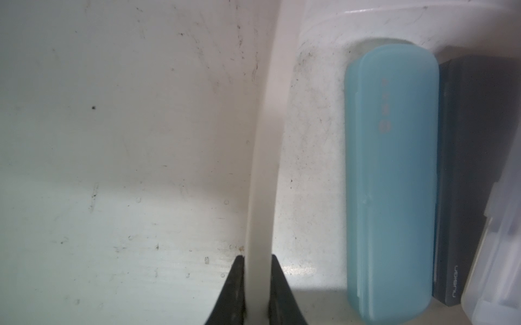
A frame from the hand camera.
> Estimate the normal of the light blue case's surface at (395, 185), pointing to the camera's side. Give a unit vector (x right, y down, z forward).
[0.11, 0.11, -0.99]
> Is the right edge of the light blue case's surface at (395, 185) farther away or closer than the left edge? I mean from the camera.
farther away
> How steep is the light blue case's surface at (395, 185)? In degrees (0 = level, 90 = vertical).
6°
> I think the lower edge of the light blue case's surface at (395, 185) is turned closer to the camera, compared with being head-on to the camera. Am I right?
no
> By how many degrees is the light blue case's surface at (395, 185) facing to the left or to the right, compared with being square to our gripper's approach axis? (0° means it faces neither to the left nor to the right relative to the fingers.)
to the right by 6°
